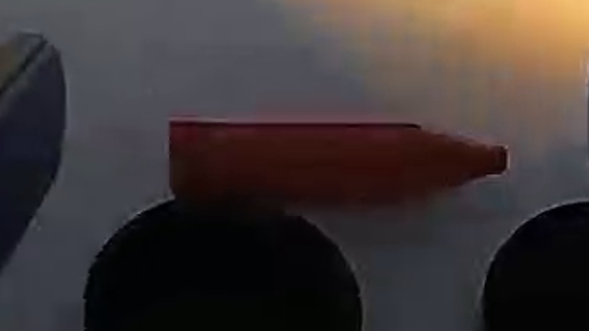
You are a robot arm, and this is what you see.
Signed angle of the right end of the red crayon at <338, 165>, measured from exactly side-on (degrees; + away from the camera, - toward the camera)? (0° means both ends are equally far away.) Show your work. Ends: right <508, 165>; left <167, 159>
Axis, left to right (right, down, forward): x=0.99, y=0.02, z=0.14
Result: 10
